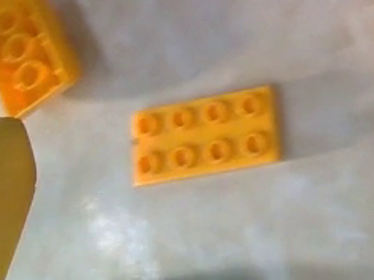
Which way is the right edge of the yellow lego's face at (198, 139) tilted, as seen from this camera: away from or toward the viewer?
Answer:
toward the viewer
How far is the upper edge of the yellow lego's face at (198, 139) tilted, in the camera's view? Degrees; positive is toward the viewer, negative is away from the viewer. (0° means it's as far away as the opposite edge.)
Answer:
-5
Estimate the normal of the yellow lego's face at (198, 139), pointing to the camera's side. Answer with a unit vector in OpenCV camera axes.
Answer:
[-0.39, -0.09, -0.92]
